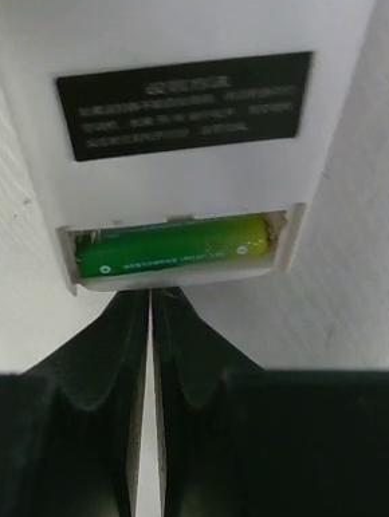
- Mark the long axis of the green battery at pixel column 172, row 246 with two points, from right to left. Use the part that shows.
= column 268, row 231 and column 76, row 260
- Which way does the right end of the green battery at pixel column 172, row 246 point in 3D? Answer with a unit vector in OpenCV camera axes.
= [0.98, -0.15, 0.10]
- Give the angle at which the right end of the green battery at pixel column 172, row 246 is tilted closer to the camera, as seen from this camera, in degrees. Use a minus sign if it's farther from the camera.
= -4
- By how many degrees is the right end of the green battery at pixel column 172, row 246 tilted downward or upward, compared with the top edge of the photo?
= 8 degrees up
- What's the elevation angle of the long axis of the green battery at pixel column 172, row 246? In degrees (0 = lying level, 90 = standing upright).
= 24 degrees
